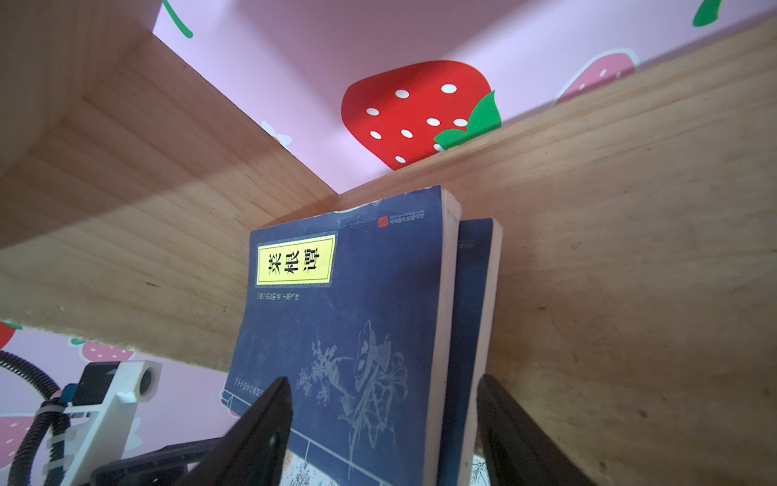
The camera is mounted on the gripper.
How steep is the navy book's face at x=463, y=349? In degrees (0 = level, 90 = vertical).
15 degrees
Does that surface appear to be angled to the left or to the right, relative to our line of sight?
left
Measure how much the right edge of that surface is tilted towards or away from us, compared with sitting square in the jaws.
28 degrees towards
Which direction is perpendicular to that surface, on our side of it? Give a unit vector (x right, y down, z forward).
x=-0.45, y=-0.37, z=-0.81
